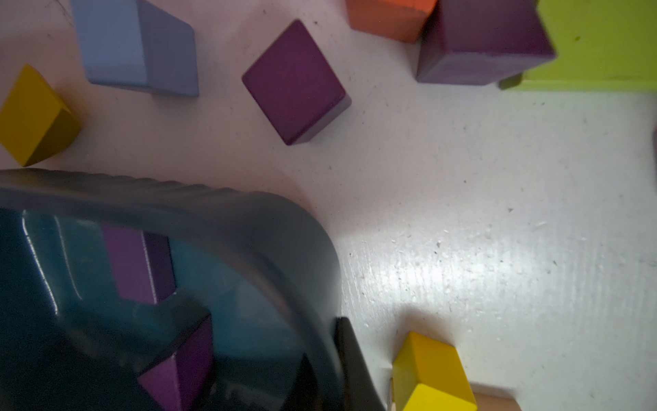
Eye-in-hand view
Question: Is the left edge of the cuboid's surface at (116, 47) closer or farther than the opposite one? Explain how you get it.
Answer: Normal (right, down, forward): (-0.14, 0.33, -0.93)
Result: farther

